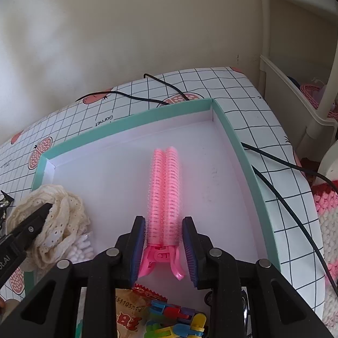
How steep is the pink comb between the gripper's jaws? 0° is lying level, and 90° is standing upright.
3 degrees

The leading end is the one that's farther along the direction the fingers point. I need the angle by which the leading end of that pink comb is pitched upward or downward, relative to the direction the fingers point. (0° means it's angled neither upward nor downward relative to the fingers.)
51 degrees up

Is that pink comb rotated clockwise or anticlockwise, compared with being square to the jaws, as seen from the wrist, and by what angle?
3 degrees clockwise

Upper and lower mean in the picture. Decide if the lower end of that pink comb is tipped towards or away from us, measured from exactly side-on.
towards

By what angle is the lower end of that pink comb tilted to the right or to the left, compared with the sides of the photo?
2 degrees left

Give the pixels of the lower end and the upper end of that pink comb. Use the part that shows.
(160, 279) and (165, 146)

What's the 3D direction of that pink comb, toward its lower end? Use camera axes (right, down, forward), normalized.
(-0.02, 0.89, -0.46)

